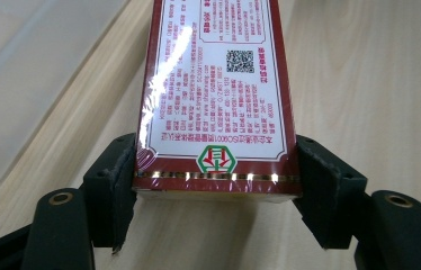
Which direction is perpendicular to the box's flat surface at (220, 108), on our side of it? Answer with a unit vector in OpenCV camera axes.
[0.06, -0.34, -0.94]
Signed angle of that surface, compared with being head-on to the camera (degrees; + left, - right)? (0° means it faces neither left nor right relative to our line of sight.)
-6
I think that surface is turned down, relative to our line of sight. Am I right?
nope
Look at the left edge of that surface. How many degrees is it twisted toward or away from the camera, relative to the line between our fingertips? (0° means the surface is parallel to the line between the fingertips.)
1 deg away from the camera
